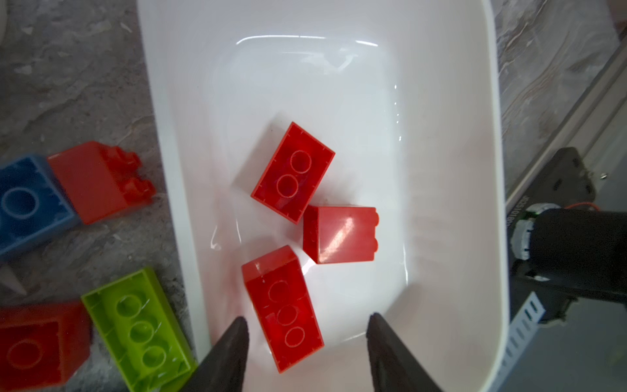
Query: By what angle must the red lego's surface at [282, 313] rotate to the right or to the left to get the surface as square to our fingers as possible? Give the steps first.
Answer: Normal (right, down, forward): (0.36, 0.03, -0.93)
Fingers: (-0.04, -0.42, 0.90)
Result: turn it to the left by 20°
